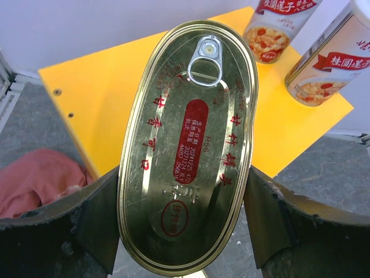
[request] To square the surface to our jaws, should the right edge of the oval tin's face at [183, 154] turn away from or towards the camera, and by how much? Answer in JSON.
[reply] {"turn": "towards", "degrees": 10}
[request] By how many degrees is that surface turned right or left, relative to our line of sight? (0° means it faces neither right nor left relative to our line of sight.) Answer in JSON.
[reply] {"direction": "right", "degrees": 8}
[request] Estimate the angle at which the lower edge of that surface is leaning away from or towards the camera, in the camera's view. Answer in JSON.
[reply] {"direction": "towards", "degrees": 3}
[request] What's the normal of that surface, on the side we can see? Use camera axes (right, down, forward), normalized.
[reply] x=0.15, y=-0.12, z=-0.98
